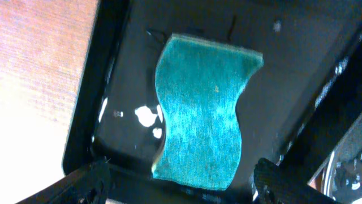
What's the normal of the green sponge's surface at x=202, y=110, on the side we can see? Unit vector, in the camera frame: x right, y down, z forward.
[-0.01, 0.30, -0.95]
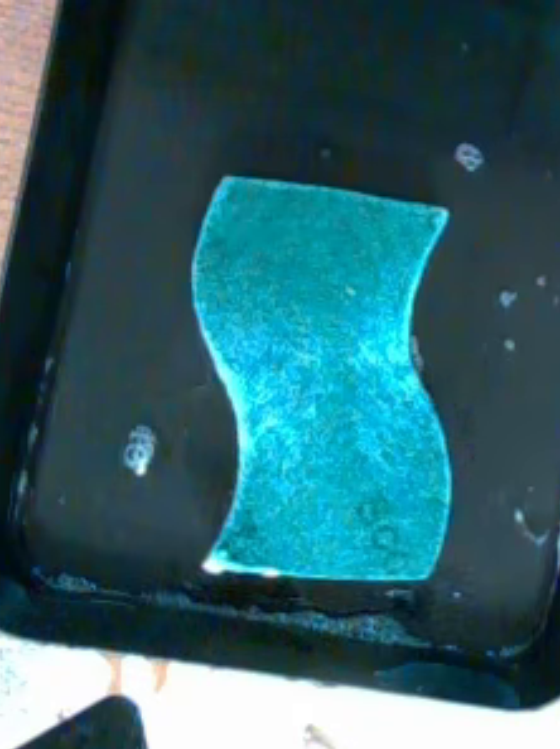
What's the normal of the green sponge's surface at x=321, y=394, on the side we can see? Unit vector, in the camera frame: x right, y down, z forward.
[0.02, 0.01, -1.00]
